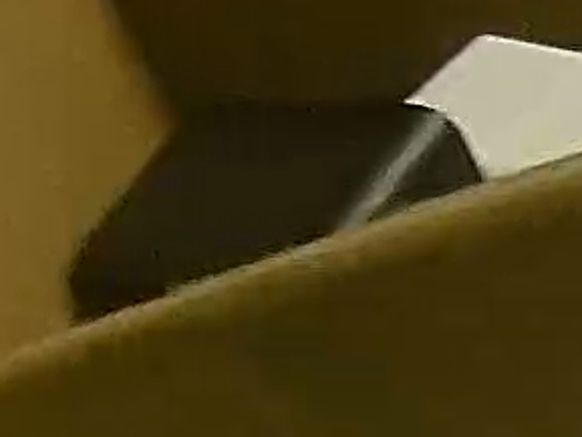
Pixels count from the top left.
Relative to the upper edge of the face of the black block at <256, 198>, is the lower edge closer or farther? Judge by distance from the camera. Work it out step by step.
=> Normal (right, down, forward): (-0.49, -0.66, -0.56)
Result: Closer
